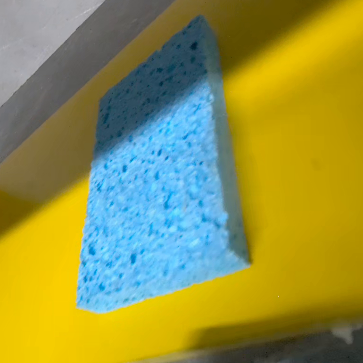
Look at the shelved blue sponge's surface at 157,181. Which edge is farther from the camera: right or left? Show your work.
Normal (right, down, forward): (-0.61, -0.43, -0.67)
Result: left
